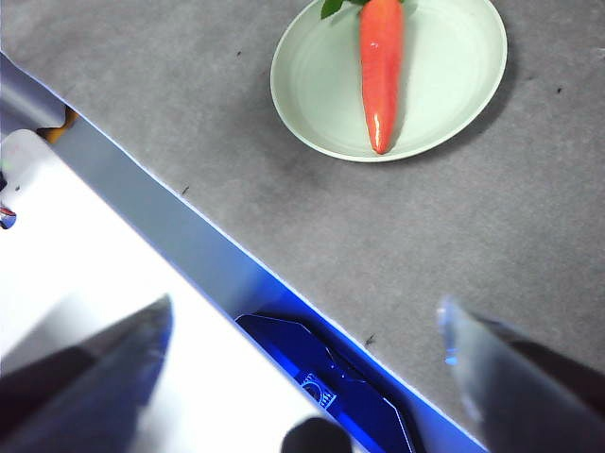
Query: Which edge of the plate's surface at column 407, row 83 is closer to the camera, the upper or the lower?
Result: The lower edge
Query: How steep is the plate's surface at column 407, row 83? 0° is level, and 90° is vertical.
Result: 3°
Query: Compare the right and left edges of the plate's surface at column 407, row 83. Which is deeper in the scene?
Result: The left edge
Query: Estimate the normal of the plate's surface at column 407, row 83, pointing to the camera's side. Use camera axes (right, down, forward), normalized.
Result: [-0.32, -0.34, -0.89]
